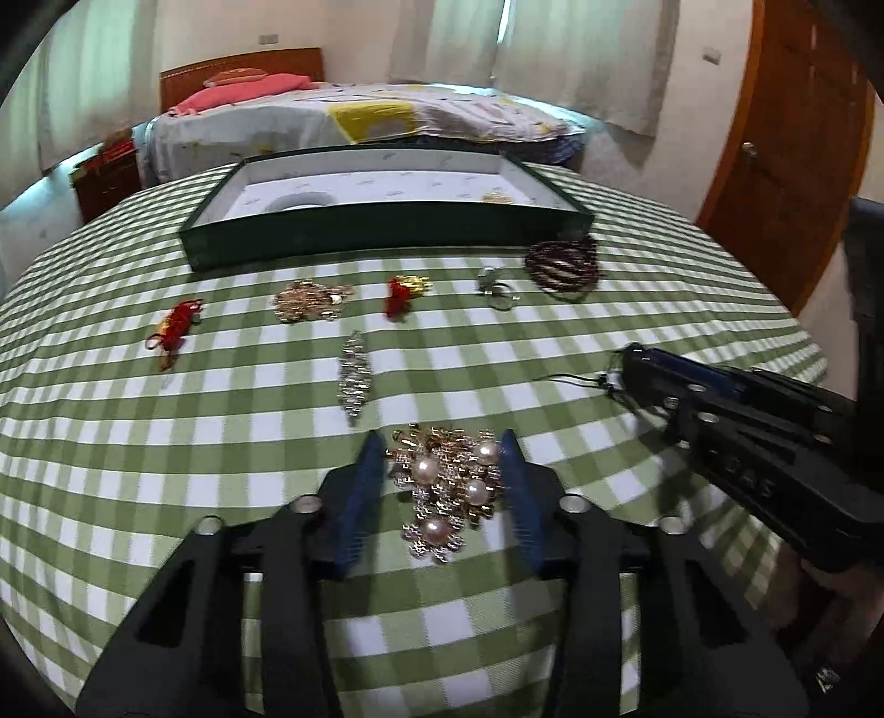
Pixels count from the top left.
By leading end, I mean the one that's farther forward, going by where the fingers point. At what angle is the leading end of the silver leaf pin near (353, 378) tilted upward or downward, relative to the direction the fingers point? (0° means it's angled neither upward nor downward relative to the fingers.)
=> 30° up.
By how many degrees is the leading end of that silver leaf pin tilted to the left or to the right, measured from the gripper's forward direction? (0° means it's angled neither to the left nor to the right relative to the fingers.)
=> 11° left.
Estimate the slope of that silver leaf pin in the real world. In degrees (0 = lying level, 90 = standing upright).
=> 2°.
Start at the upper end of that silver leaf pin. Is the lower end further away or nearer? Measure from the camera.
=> Nearer.
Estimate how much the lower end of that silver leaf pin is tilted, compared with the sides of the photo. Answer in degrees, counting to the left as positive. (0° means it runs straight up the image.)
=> 0
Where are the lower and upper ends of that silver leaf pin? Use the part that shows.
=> (354, 426) and (354, 330)
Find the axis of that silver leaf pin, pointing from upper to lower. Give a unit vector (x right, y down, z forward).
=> x=0.18, y=0.71, z=-0.69
